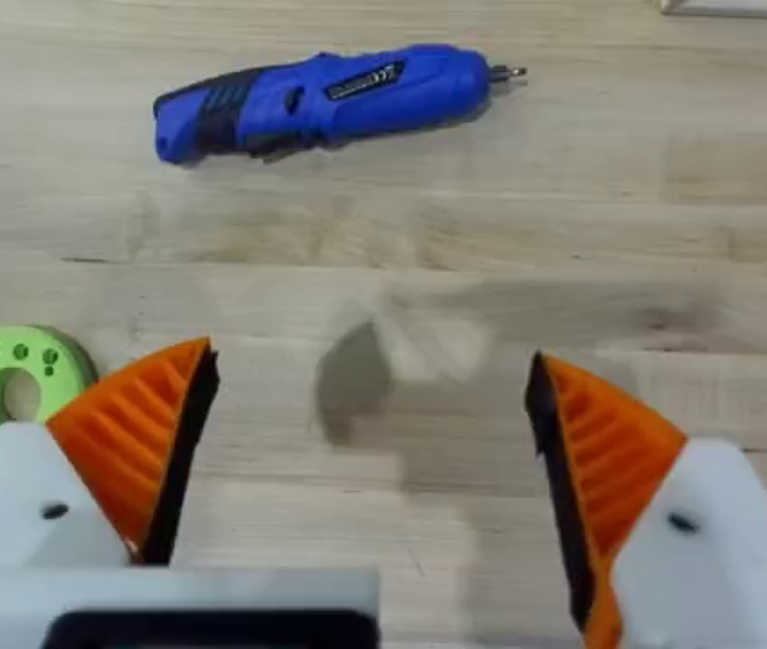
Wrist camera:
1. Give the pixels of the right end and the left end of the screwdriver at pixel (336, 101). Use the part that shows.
(523, 74) and (150, 129)
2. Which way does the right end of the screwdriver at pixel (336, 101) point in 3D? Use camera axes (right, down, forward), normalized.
(0.99, -0.11, -0.07)
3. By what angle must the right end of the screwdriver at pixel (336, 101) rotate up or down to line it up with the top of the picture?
turn it down by 8°
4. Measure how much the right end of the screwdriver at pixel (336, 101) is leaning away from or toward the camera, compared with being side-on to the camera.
toward by 6°
